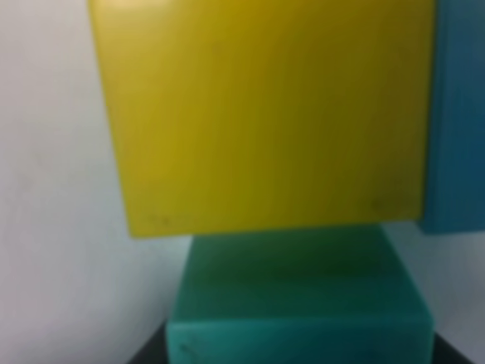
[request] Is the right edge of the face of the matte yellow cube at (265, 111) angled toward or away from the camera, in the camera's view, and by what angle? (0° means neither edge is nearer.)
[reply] away by 4°
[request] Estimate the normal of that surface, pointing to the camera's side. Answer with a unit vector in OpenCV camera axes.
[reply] [0.02, 0.27, -0.96]
